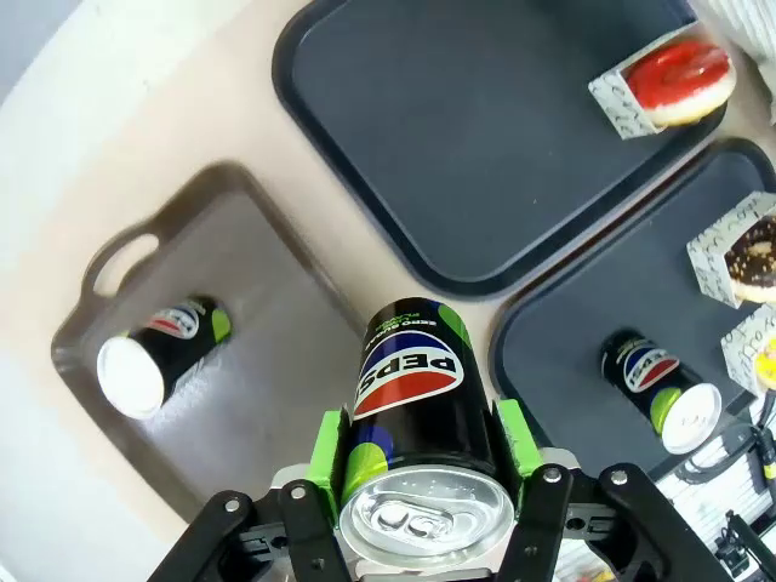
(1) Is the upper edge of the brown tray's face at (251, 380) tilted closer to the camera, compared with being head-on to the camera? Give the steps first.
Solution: Normal (right, down, forward): x=-0.02, y=0.24, z=-0.97
Result: yep
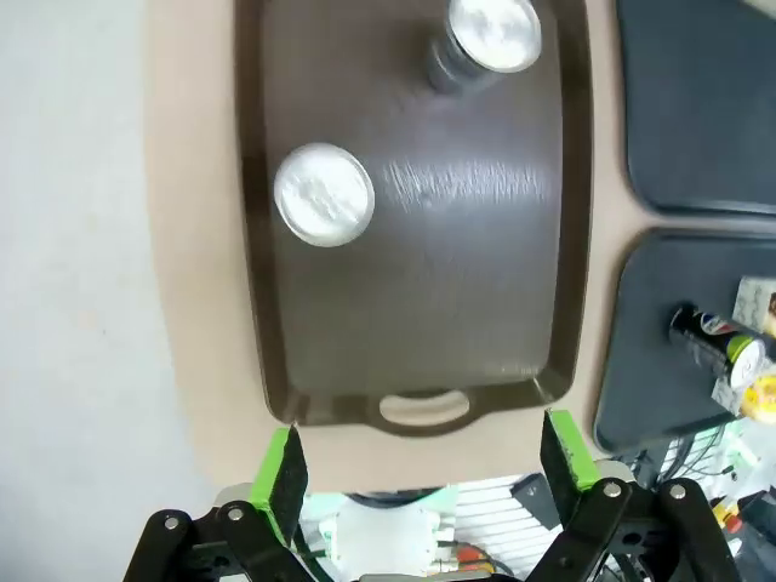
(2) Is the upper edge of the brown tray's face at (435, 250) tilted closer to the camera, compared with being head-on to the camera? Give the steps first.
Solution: Normal (right, down, forward): x=0.09, y=0.30, z=-0.95
Result: yep
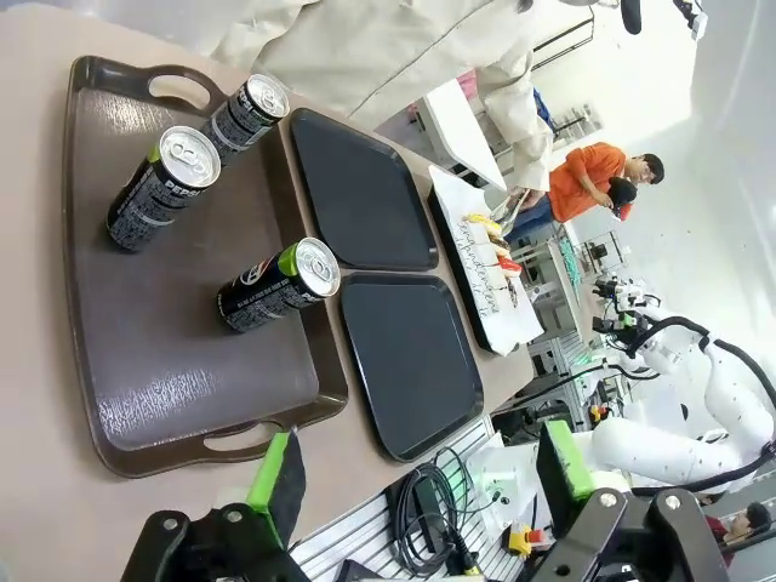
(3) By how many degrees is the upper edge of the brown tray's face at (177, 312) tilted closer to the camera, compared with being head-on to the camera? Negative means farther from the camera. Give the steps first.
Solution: Normal (right, down, forward): x=0.79, y=-0.33, z=-0.52
Result: -20
